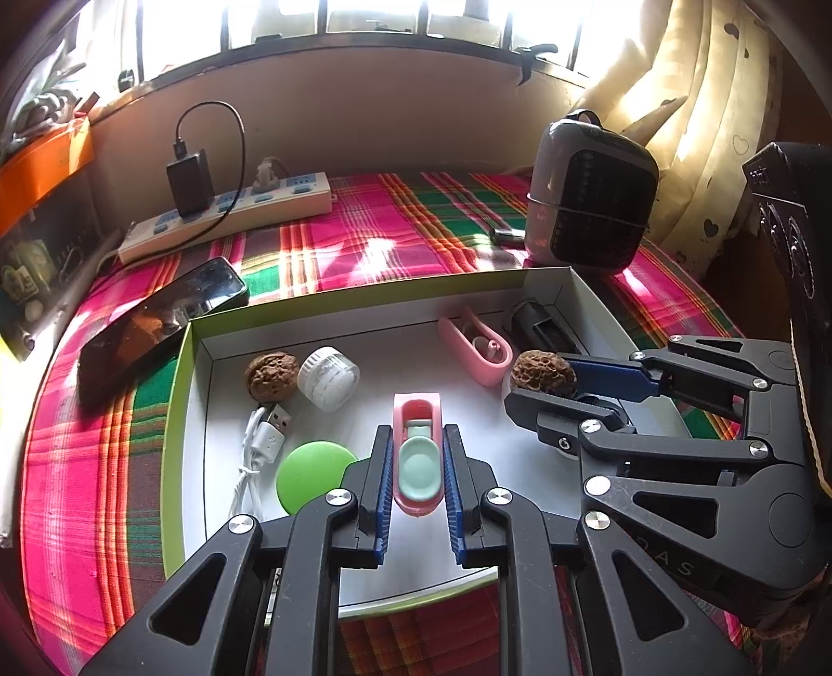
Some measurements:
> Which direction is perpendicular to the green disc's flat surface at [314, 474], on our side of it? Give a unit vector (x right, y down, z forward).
x=0.05, y=-0.69, z=-0.72
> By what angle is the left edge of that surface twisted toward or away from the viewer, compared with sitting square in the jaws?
toward by 2°
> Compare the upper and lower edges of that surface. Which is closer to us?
lower
